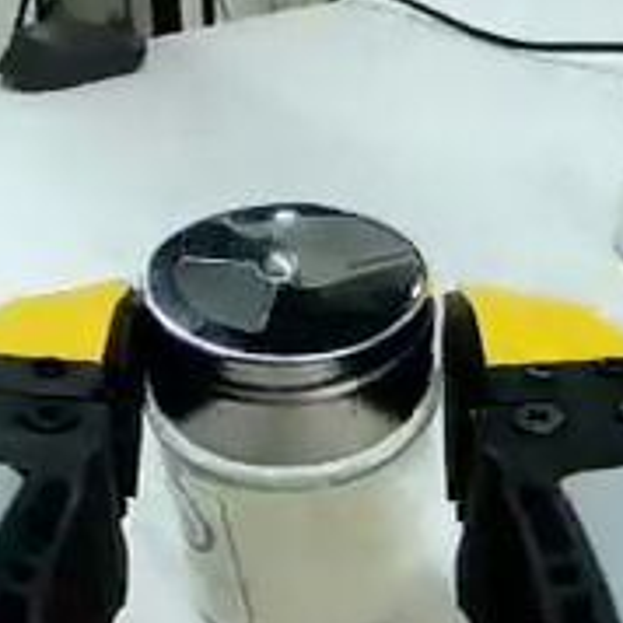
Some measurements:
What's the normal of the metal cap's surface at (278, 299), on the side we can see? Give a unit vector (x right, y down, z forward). (-0.01, -0.74, -0.68)
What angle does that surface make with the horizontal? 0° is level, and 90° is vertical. 5°
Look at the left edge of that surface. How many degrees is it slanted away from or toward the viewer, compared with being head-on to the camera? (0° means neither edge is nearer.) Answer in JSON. {"direction": "away", "degrees": 3}
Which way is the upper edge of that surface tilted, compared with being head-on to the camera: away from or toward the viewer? away
